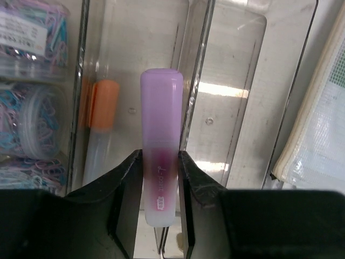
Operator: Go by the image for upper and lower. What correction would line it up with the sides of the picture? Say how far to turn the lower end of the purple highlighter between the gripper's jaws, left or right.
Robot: 0°
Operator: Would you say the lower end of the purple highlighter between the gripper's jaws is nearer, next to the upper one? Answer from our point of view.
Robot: No
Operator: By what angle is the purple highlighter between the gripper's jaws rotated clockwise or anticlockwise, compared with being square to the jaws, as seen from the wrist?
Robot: 2° clockwise
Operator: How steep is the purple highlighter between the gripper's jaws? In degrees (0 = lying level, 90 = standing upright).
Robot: 12°
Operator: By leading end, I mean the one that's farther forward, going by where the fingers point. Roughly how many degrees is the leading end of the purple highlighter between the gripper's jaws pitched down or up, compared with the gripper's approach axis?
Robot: 65° up
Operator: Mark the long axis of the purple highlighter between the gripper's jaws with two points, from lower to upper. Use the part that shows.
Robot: column 160, row 227 and column 161, row 68
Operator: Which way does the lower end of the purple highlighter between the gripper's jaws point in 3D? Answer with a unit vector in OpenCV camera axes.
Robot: x=-0.03, y=0.90, z=0.43
